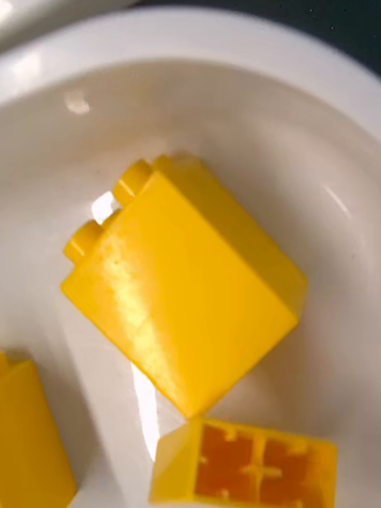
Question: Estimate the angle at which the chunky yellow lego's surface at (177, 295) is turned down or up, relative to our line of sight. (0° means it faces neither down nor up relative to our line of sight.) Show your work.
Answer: Normal (right, down, forward): (-0.22, 0.16, -0.96)
Result: down by 13°

